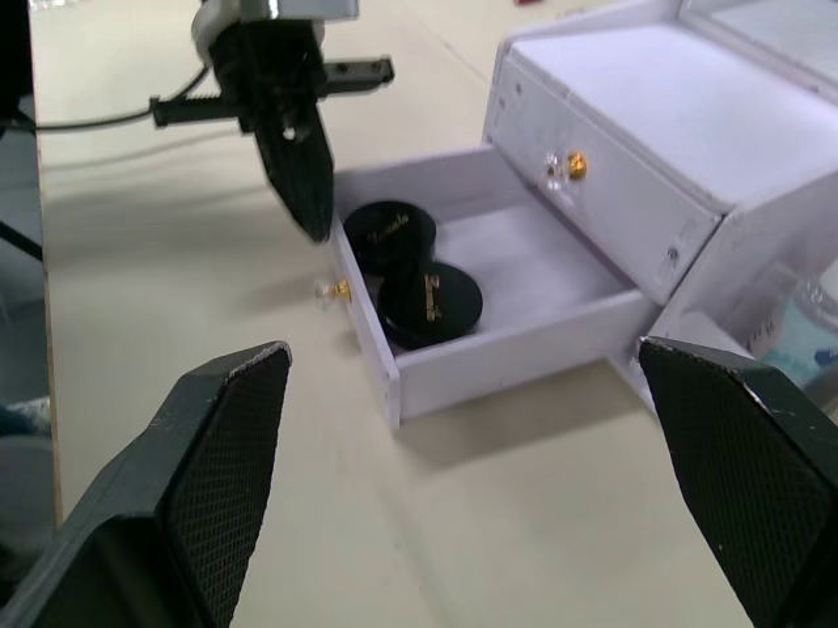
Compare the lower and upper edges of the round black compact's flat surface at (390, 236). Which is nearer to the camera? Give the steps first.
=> Normal (right, down, forward): (0.04, -0.55, -0.83)
Result: lower
